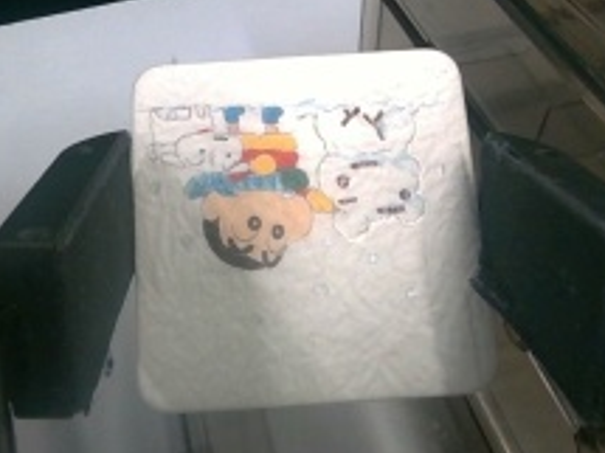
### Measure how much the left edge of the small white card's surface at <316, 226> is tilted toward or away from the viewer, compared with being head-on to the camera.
Toward by 8 degrees

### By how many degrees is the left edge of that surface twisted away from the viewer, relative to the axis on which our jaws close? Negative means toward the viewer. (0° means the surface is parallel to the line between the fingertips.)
-1

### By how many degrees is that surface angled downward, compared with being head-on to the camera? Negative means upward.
-2

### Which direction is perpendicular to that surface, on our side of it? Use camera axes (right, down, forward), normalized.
x=0.11, y=-0.04, z=-0.99

